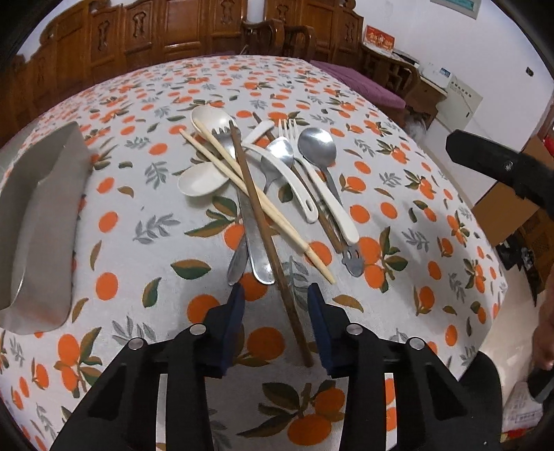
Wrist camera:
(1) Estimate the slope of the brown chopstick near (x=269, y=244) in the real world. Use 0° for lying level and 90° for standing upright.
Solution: 8 degrees
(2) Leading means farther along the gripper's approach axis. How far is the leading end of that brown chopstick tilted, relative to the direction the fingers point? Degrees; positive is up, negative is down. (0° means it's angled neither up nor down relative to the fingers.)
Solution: 55
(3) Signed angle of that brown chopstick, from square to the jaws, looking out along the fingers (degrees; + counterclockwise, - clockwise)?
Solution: 22
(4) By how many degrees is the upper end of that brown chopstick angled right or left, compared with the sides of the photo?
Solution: 18 degrees left
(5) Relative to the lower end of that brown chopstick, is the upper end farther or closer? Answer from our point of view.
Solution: farther
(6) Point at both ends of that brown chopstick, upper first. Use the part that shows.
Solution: (x=229, y=121) and (x=310, y=366)
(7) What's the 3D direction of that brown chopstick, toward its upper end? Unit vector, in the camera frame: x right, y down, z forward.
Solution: (-0.31, -0.88, 0.37)
